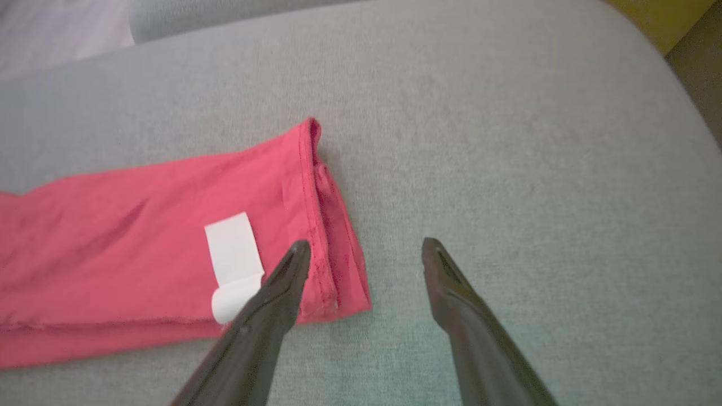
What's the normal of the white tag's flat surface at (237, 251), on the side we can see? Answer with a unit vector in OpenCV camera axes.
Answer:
[-0.09, -0.39, -0.92]
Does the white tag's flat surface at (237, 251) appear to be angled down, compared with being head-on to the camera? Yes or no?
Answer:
no
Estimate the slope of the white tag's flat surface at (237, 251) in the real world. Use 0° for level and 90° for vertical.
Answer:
3 deg
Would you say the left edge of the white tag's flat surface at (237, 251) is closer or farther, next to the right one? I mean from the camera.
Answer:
farther
